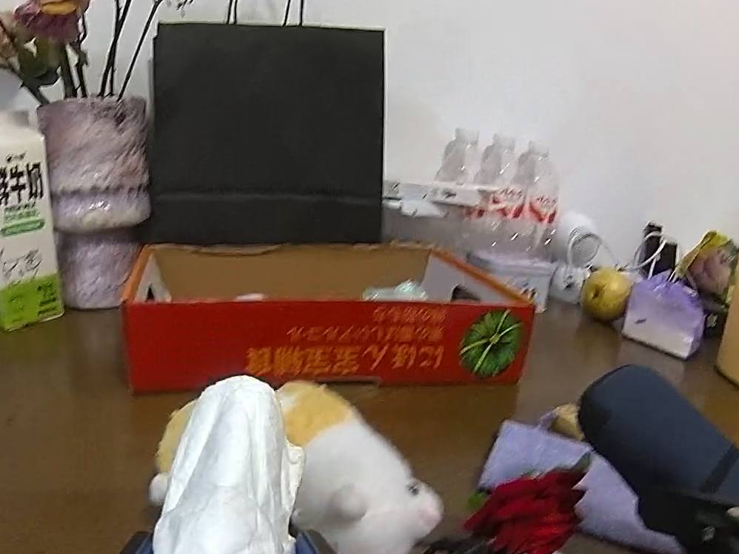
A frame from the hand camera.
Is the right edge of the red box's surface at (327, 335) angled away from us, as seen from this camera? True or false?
true

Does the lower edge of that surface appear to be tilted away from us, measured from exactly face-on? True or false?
true

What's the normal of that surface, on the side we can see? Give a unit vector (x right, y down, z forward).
x=0.29, y=0.28, z=-0.92

